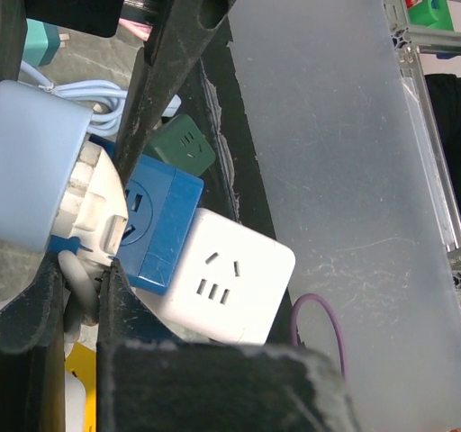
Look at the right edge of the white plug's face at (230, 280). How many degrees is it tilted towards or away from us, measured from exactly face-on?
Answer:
26 degrees away from us.
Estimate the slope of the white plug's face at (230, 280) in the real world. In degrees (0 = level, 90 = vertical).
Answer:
18 degrees.
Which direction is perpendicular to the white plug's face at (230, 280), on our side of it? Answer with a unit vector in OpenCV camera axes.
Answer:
(0.44, -0.04, -0.90)
